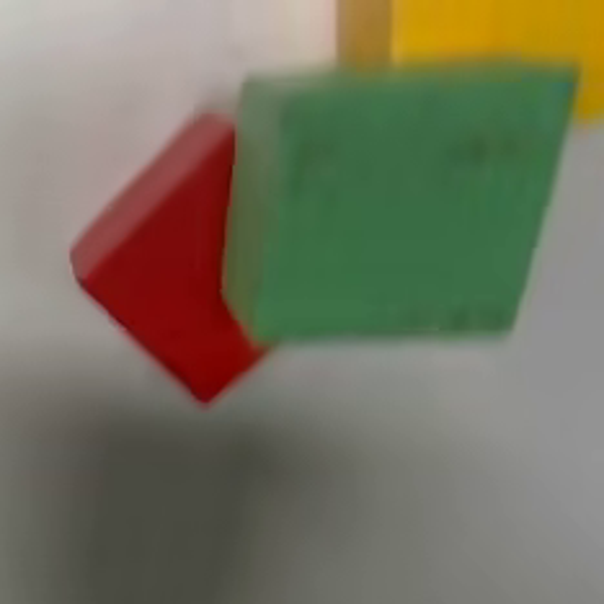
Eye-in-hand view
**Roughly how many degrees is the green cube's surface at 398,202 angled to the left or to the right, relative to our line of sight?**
Right by 15°.

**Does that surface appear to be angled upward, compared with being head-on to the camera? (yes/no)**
No.

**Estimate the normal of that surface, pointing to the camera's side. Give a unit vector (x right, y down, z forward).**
[0.19, 0.22, -0.96]

